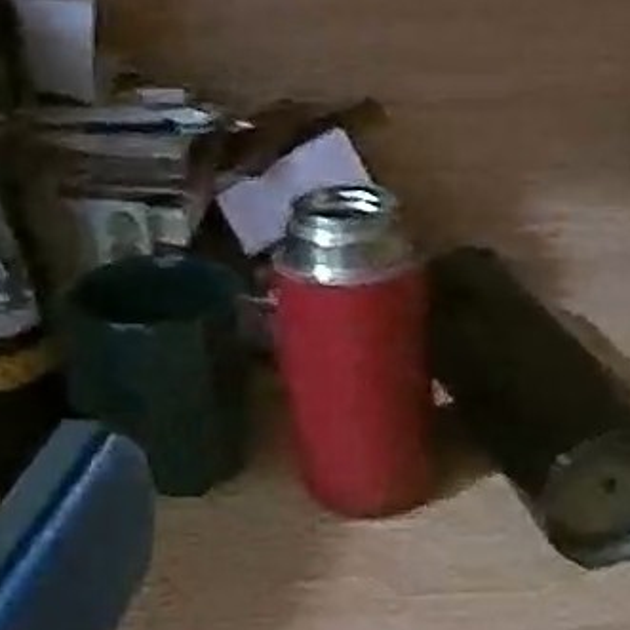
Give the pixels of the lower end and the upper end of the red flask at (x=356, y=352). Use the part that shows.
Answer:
(x=369, y=517) and (x=347, y=186)
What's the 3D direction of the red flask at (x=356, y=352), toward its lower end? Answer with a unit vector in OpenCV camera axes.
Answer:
[0.06, 0.93, 0.36]
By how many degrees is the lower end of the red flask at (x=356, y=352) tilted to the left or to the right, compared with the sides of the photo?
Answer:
4 degrees to the right
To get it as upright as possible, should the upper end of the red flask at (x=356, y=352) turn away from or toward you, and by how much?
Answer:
turn it 4 degrees toward me
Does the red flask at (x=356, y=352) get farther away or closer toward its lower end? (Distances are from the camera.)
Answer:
farther away
